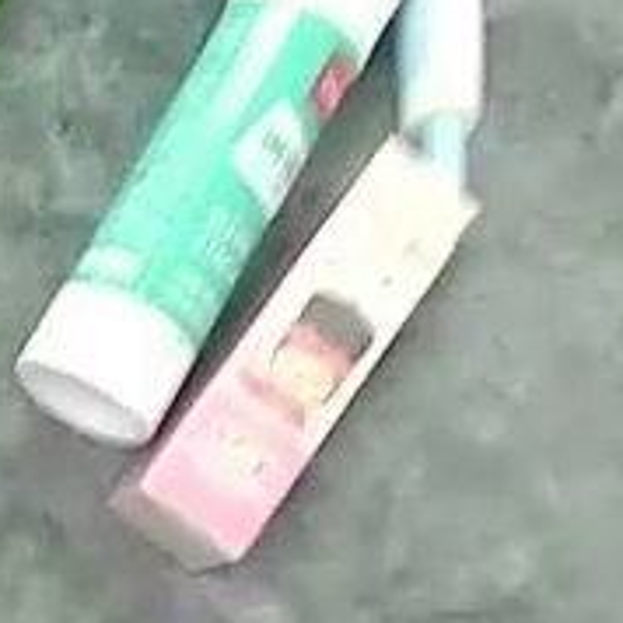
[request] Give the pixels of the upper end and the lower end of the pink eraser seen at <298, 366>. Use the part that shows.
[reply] <440, 167> and <167, 550>
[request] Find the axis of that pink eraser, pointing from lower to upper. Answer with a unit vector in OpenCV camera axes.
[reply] (0.51, -0.76, 0.40)
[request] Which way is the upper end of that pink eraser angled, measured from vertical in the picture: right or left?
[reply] Right
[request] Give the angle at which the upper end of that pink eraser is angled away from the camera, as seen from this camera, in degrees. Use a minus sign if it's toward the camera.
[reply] 22
